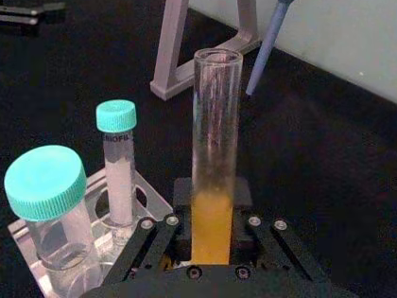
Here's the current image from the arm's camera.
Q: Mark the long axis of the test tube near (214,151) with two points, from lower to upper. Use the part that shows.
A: (210,264) and (218,48)
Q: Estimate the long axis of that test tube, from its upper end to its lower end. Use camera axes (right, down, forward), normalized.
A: [-0.02, 0.85, 0.53]
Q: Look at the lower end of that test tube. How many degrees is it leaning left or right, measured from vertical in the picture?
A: Left by 2°
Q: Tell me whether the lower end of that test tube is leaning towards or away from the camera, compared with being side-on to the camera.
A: Away from the camera
